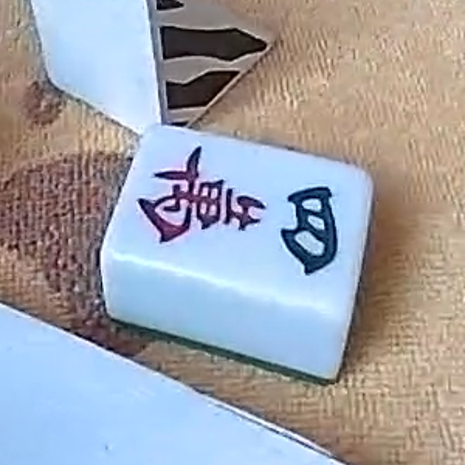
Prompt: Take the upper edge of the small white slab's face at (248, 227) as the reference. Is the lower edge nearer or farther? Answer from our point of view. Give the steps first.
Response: Normal (right, down, forward): (0.02, -0.62, -0.78)
Result: Nearer.

